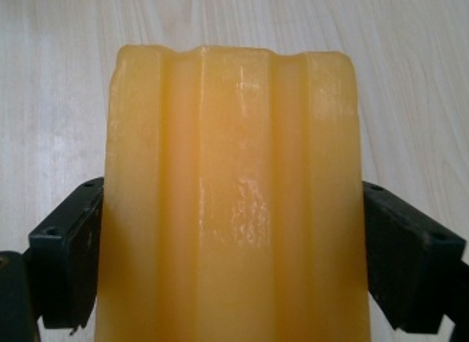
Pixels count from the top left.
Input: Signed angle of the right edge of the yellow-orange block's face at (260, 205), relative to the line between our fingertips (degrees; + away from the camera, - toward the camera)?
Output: 4
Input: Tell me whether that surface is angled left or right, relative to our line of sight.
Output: Right
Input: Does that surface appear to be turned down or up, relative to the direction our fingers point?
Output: Up
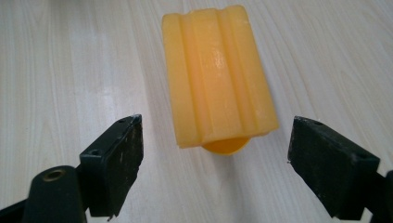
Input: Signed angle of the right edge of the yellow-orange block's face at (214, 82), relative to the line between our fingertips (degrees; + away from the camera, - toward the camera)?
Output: -1
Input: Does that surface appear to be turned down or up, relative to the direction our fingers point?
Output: Up
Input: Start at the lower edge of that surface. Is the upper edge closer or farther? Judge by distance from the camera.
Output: Farther
